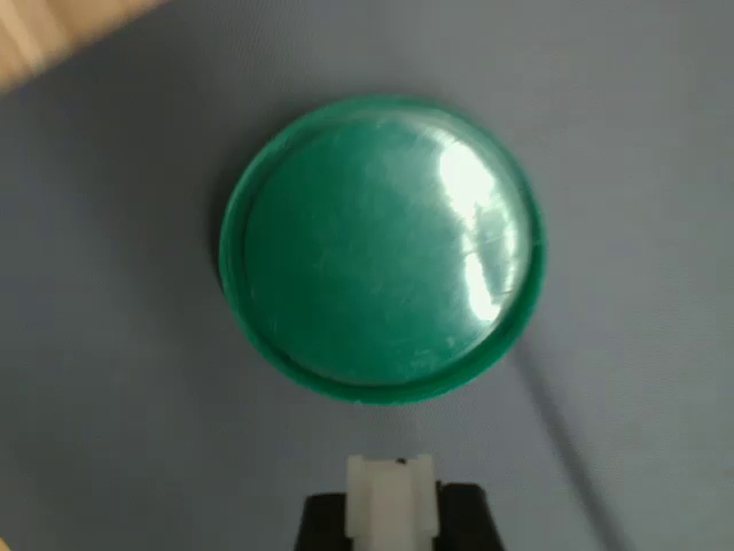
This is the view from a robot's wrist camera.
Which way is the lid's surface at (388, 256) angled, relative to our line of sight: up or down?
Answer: Down
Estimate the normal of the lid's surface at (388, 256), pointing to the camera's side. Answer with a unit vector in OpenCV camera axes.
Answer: x=-0.01, y=0.31, z=-0.95
